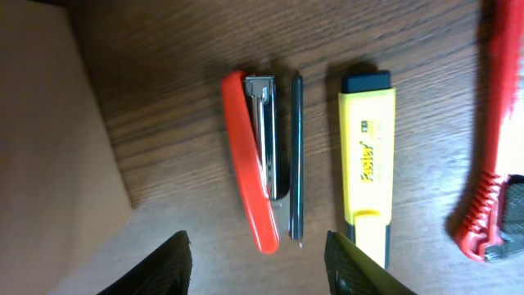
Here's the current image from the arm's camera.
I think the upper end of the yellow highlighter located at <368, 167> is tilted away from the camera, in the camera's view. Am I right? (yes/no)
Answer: No.
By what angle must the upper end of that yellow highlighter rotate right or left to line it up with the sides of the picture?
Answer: Turn it 1 degree right.
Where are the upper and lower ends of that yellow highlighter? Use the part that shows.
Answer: <366, 73> and <369, 265>
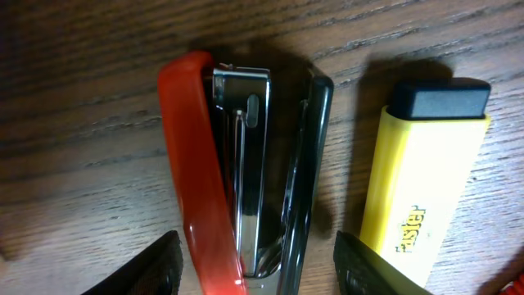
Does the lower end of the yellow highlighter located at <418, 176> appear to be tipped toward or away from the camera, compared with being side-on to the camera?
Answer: Away from the camera.
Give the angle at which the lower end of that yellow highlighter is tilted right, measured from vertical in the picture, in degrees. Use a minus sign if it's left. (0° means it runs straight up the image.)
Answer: -14
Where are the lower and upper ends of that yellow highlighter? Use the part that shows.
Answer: <394, 274> and <442, 77>
